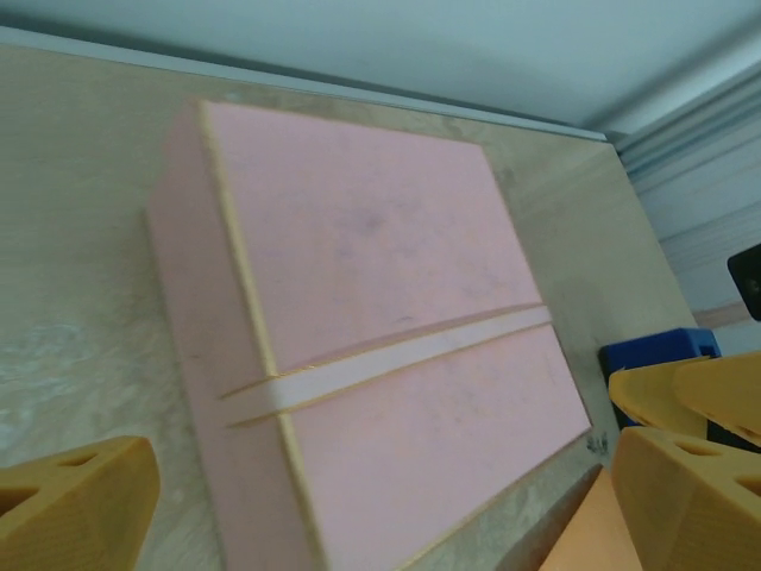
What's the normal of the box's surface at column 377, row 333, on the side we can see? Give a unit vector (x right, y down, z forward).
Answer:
(0.60, -0.34, -0.72)
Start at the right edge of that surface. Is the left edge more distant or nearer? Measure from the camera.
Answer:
Nearer.
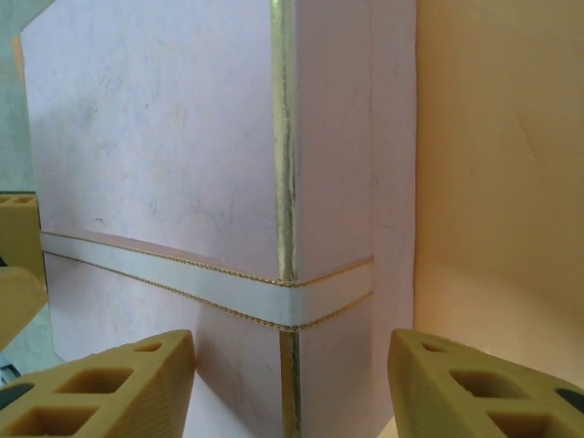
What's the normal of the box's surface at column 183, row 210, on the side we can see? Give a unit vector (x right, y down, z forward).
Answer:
(-0.63, 0.10, -0.77)
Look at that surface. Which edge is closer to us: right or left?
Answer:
Right.
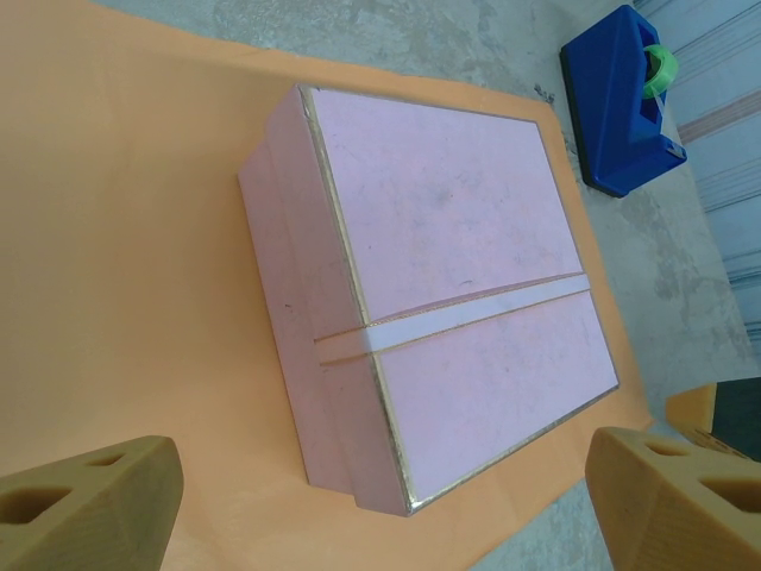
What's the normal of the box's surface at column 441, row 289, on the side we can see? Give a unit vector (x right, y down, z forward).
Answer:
(0.59, -0.25, -0.77)
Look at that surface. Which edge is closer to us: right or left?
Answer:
Left.
